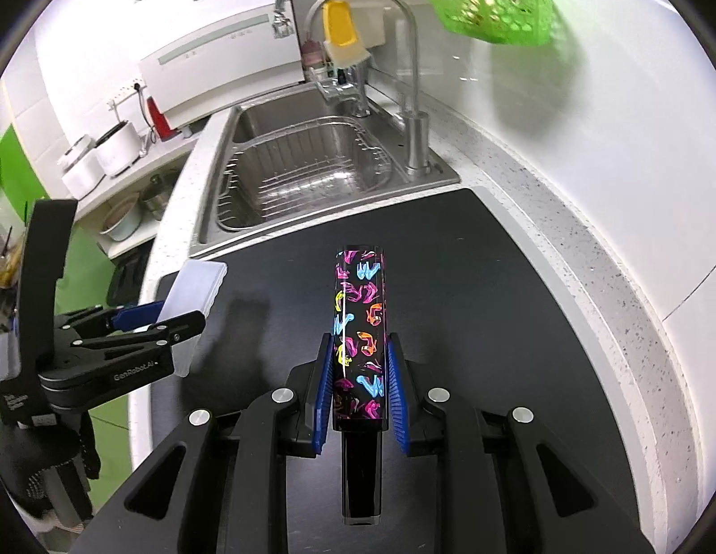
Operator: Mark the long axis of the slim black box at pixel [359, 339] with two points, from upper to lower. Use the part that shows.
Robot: [358, 245] and [361, 432]
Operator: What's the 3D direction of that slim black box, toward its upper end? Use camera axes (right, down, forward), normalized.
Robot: x=-0.02, y=-0.91, z=0.40
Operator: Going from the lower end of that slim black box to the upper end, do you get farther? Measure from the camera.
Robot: Yep.
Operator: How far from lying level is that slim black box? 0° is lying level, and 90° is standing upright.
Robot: 12°.
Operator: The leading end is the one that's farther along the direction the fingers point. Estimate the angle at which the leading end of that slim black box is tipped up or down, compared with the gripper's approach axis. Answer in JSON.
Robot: {"direction": "up", "degrees": 51}
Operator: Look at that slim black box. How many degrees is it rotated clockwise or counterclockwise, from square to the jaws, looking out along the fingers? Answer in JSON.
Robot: {"direction": "counterclockwise", "degrees": 1}
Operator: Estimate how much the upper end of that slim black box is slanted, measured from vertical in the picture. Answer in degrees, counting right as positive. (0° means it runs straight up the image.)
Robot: -1
